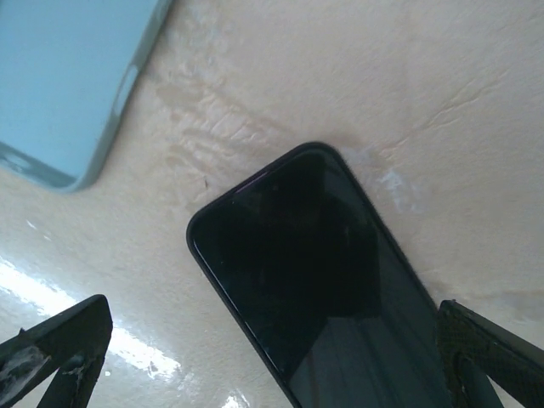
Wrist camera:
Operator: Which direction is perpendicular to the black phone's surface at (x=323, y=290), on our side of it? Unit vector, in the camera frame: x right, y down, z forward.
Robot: (-0.06, 0.07, -1.00)
